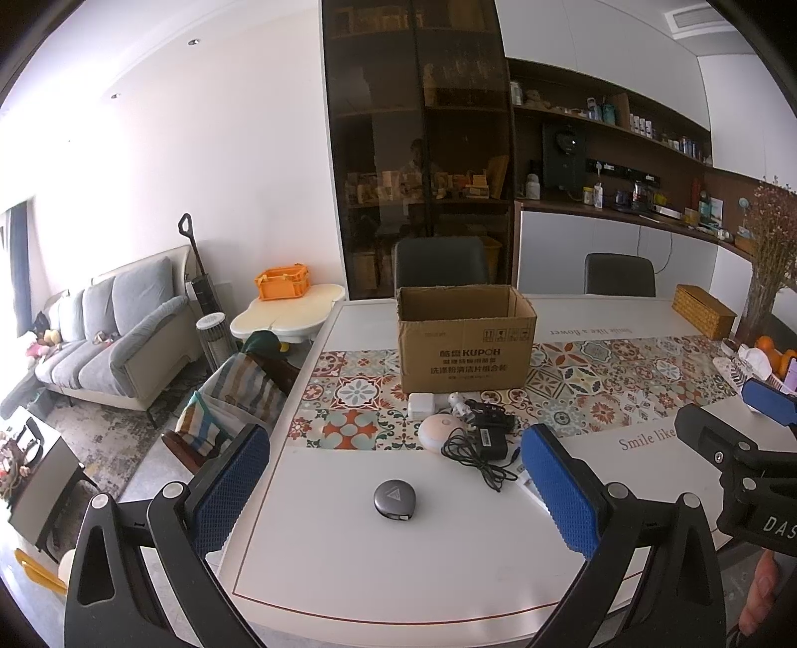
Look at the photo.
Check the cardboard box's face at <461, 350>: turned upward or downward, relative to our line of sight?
down

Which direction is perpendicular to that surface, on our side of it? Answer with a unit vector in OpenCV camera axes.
[-0.04, 0.48, -0.88]

